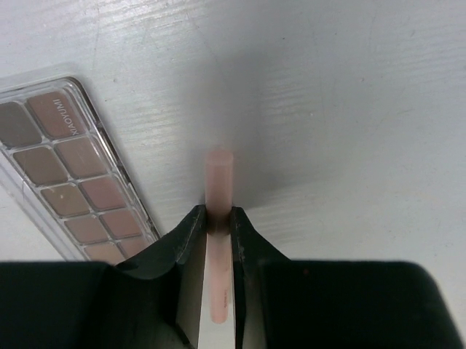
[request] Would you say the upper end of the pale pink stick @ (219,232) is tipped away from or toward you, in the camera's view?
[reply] Toward
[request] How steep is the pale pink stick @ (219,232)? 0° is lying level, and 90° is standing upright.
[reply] 5 degrees
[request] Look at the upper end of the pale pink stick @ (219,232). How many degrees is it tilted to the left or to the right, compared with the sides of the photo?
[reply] 0 degrees
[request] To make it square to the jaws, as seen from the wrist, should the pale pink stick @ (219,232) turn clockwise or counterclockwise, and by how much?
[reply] Turn it CCW by 1 degree
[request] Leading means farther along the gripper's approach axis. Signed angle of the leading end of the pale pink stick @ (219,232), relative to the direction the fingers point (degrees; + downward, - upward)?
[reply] -70
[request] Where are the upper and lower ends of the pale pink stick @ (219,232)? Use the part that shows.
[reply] (218,150) and (219,323)
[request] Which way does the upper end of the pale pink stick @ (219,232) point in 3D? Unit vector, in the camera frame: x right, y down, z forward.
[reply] x=0.02, y=-0.87, z=-0.49
